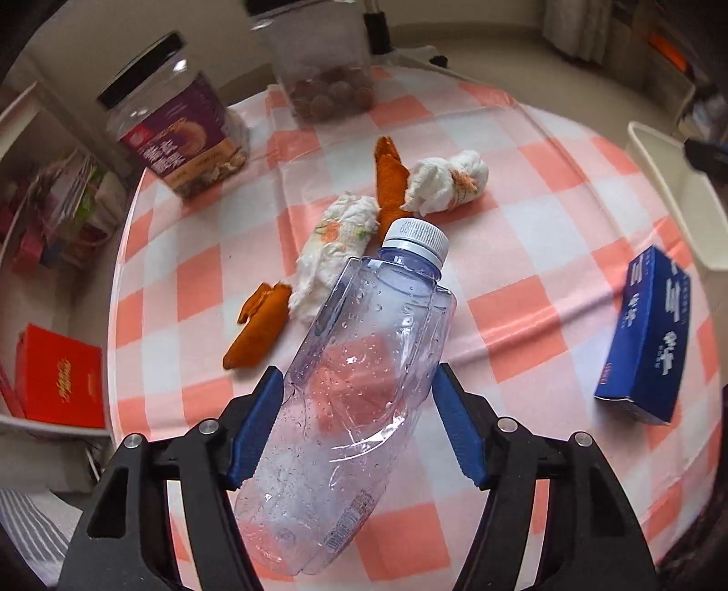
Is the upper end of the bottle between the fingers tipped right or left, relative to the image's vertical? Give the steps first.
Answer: Ends: upper [420, 219]; lower [275, 571]
Result: Right
